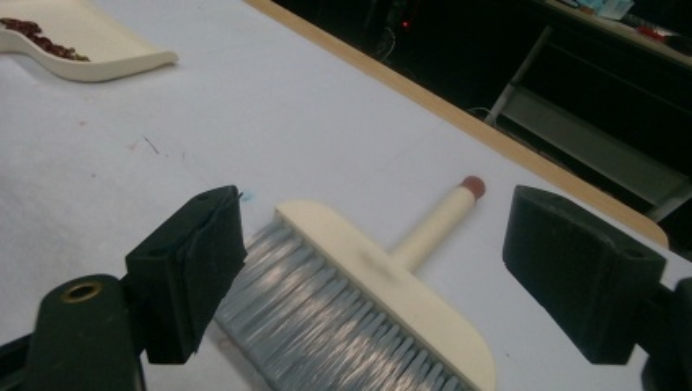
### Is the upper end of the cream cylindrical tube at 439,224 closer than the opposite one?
Nope.

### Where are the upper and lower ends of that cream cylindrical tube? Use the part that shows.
480,180 and 399,266

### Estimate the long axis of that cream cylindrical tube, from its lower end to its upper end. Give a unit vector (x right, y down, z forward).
[0.63, -0.44, 0.63]

